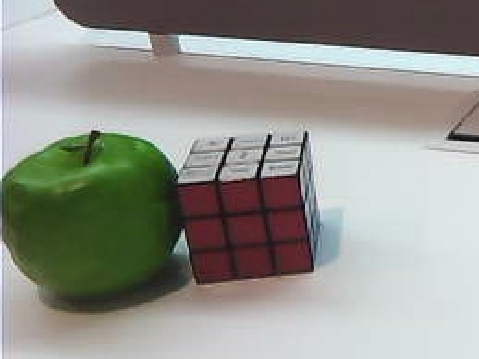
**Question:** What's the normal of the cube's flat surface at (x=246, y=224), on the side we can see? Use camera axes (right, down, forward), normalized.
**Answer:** (-0.12, 0.43, -0.89)

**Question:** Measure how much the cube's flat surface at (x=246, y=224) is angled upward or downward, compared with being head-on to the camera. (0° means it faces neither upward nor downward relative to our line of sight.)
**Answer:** 29° downward

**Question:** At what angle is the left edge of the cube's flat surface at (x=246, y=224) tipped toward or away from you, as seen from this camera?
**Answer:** 7° away from me

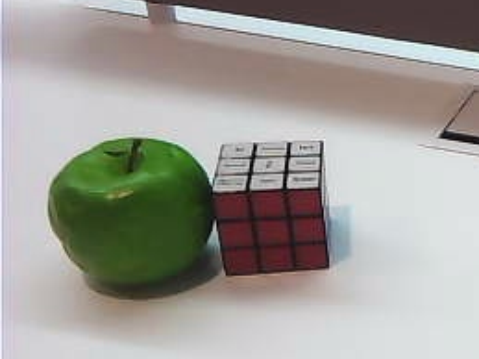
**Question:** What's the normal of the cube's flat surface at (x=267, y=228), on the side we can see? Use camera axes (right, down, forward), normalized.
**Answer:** (-0.08, 0.50, -0.86)

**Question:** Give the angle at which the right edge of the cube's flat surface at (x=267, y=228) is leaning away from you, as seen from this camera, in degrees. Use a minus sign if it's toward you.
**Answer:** -3

